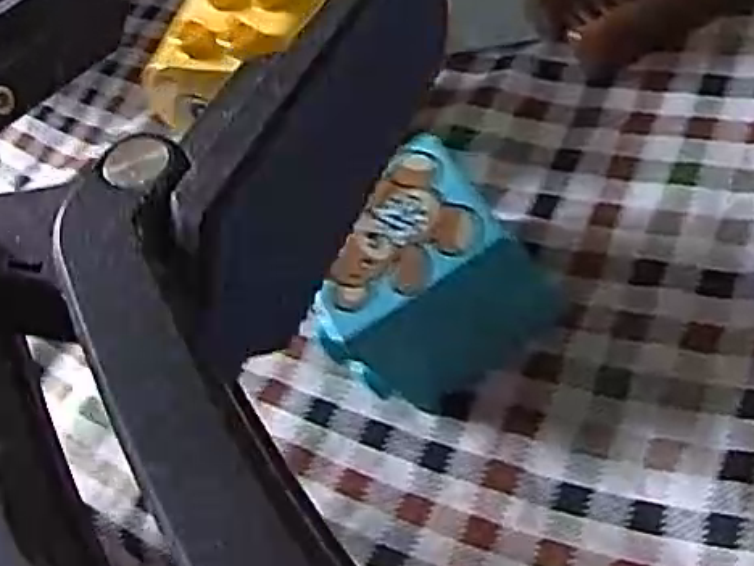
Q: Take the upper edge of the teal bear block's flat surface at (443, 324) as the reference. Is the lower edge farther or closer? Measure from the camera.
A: Farther
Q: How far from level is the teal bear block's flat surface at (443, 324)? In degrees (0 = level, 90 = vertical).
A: 88°
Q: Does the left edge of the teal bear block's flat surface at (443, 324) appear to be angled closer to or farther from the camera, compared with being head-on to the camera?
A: Closer
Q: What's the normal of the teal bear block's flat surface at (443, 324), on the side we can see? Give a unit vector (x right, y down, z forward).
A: [0.35, 0.64, -0.68]
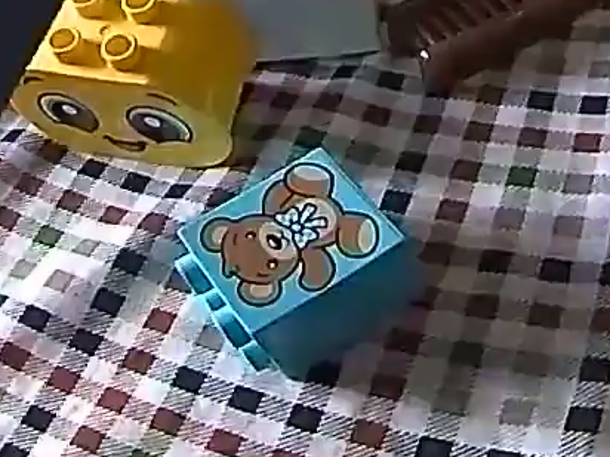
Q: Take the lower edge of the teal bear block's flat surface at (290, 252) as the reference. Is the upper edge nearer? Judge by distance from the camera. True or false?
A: False
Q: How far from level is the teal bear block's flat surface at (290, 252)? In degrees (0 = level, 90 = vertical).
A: 1°
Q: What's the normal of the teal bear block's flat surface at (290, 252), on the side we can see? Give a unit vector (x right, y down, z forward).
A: [-0.22, -0.46, -0.86]
